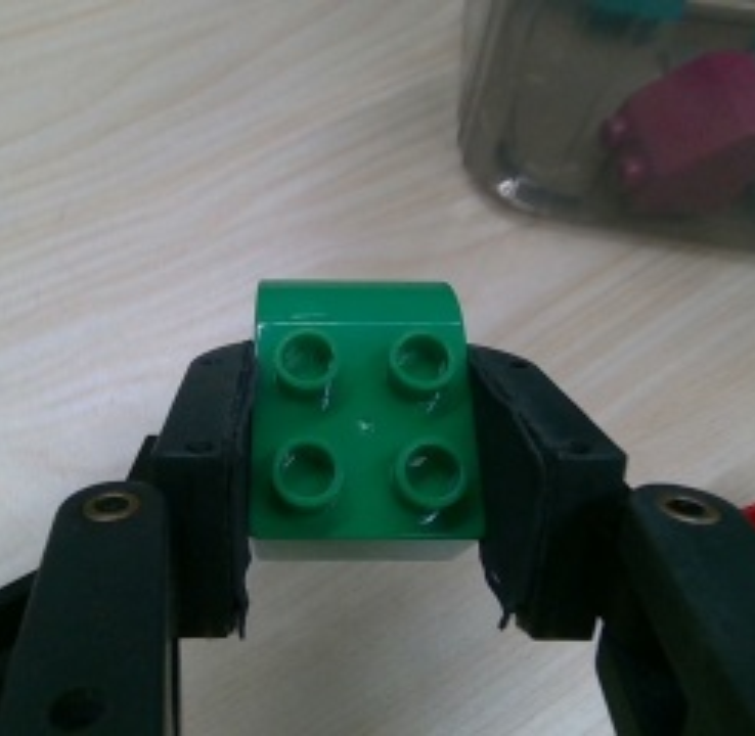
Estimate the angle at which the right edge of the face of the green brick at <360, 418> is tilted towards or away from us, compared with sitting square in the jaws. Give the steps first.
Normal (right, down, forward): [0.11, -0.42, -0.90]
Line between the fingertips: [0.99, 0.00, 0.11]
Result: 0 deg
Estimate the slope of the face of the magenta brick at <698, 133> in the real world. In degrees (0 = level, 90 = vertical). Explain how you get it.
Normal (right, down, forward): [-0.17, 0.90, -0.40]
Up: [0.15, -0.48, -0.87]
Result: 84 deg
